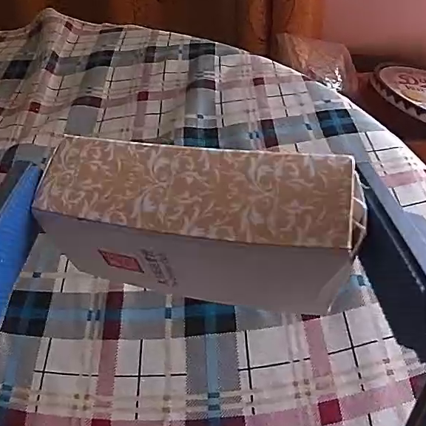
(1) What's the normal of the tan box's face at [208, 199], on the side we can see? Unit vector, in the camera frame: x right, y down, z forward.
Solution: (-0.13, -0.42, -0.90)
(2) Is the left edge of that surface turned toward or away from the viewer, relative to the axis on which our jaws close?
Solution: away
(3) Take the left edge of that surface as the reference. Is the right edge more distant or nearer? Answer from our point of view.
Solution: nearer
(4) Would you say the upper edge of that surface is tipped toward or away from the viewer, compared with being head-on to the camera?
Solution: away
